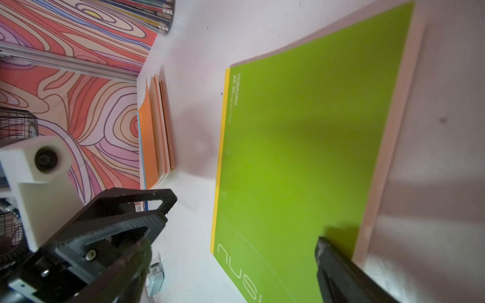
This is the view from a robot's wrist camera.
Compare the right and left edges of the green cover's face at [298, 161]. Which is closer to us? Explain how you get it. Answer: Normal (right, down, forward): x=-0.75, y=0.04, z=-0.66
Result: Right
